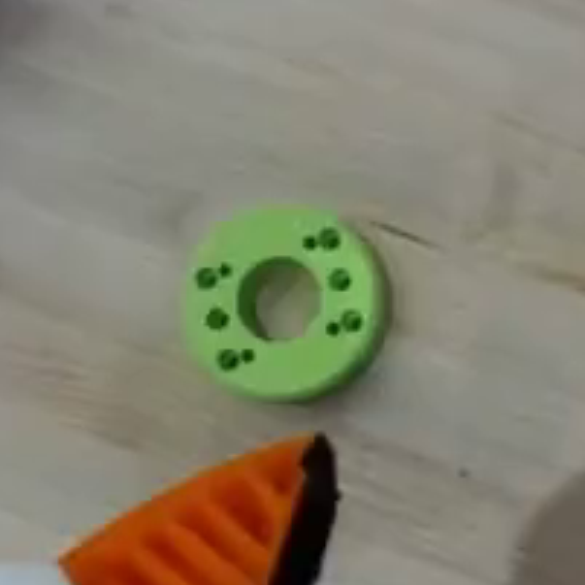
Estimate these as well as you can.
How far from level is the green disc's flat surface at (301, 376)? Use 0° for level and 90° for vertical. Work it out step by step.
Normal (right, down, forward): x=-0.30, y=-0.20, z=-0.93
Up: x=-0.30, y=-0.20, z=-0.93
Result: 0 degrees.
